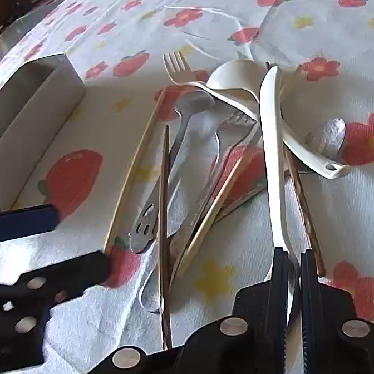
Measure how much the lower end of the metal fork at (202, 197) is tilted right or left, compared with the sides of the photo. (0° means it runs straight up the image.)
25 degrees left
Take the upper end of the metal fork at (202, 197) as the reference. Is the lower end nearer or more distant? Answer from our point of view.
nearer
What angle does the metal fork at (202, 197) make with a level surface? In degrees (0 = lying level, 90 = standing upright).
3 degrees
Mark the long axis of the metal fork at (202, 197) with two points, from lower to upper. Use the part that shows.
(164, 283) and (243, 113)
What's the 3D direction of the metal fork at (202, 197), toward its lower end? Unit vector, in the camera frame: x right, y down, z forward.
x=-0.43, y=0.84, z=-0.34
